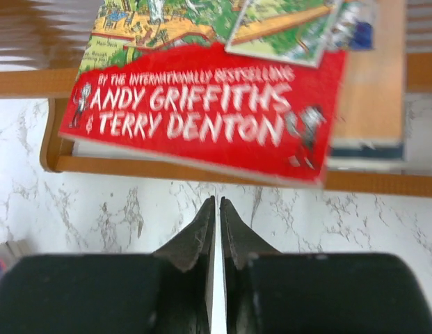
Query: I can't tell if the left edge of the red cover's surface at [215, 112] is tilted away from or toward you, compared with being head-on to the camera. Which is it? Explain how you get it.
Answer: Normal (right, down, forward): (-0.37, -0.19, -0.91)
Result: Away
